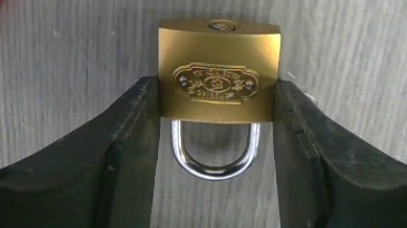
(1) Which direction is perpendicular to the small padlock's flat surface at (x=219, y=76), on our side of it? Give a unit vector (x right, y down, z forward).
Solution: [-0.05, 0.49, -0.87]
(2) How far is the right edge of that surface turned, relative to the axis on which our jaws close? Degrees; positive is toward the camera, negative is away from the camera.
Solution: 1
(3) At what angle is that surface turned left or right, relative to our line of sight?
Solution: 1 degree left
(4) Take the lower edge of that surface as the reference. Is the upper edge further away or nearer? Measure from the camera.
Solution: Nearer
